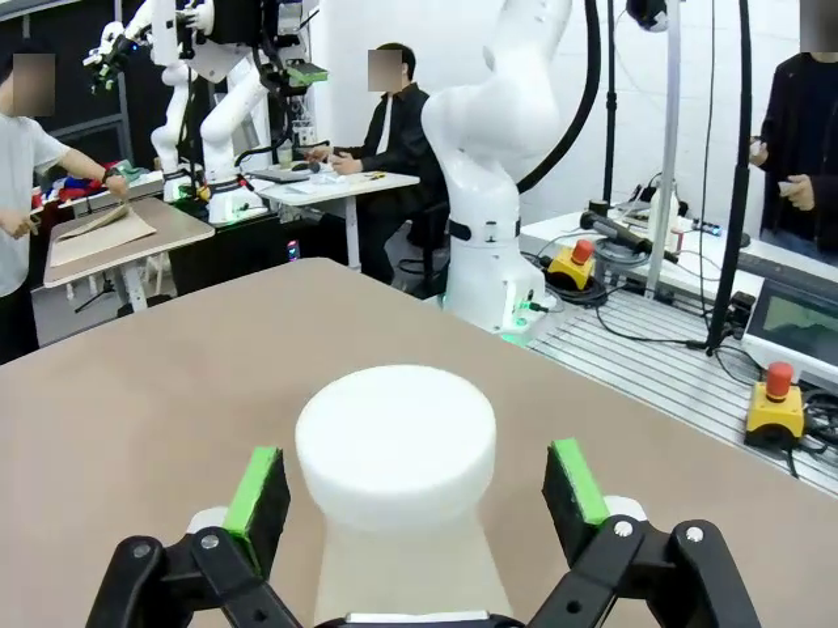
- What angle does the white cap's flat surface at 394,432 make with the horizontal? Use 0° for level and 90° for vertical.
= 5°.
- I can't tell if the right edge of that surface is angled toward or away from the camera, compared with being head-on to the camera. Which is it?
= Toward the camera.
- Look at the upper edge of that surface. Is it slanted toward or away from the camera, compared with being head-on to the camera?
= Away from the camera.
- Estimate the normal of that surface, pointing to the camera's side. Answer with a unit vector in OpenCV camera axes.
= (-0.08, -0.86, -0.50)
